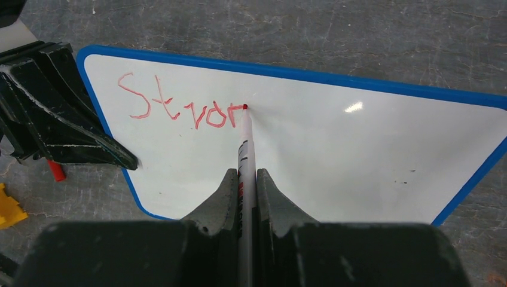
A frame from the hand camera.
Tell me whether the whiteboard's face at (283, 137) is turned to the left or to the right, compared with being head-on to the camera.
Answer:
left
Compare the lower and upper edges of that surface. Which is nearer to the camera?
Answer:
upper
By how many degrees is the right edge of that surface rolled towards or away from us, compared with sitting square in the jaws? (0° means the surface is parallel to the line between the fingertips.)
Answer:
towards by 13°
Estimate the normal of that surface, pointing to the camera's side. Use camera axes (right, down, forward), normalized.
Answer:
(-0.23, 0.64, -0.73)
